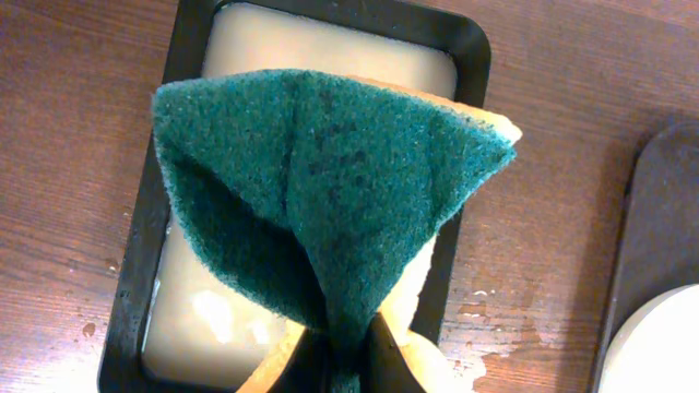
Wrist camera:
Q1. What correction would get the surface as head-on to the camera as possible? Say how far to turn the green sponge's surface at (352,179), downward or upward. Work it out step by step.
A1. Normal (right, down, forward): (0.00, -0.01, -1.00)
Result: turn it 3° downward

